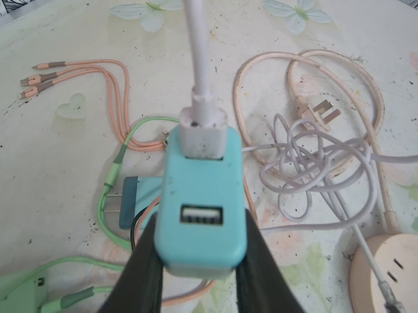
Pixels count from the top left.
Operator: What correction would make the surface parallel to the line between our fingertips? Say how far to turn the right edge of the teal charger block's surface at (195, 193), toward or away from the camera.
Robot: turn it toward the camera by 1°
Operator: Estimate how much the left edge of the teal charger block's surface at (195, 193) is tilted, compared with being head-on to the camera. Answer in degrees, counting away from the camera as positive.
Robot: 0
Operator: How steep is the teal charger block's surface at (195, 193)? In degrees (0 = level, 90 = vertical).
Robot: 5°
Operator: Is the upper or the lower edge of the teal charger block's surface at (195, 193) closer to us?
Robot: the lower edge
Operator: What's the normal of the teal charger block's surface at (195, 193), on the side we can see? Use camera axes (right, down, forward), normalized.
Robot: (0.05, -0.37, -0.93)
